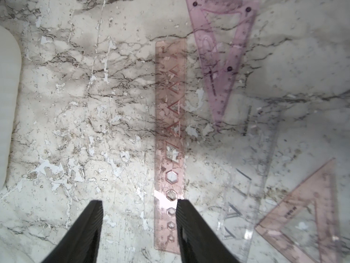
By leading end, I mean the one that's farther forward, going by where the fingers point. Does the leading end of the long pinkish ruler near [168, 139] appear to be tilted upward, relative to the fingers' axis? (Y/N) Y
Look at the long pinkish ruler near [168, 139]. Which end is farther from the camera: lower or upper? the lower end
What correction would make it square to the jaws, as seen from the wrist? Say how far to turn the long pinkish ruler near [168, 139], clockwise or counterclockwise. turn it 1° counterclockwise
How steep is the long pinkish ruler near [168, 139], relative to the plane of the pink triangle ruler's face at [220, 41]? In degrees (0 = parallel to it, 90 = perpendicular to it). 0°
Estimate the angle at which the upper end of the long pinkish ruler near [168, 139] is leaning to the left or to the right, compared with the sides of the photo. 2° to the right
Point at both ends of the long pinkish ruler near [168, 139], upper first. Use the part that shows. [172, 39] and [164, 250]
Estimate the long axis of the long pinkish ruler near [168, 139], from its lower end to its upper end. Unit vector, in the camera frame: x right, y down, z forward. [0.05, -0.99, -0.11]
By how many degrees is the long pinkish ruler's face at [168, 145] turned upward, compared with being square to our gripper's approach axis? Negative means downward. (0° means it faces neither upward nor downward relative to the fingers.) 24
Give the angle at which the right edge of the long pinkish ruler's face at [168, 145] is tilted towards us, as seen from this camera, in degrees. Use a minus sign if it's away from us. 3
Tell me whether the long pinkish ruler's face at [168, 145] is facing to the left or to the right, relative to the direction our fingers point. to the left
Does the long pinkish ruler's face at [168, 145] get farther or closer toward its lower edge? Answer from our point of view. farther
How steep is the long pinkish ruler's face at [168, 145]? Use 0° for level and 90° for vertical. 1°
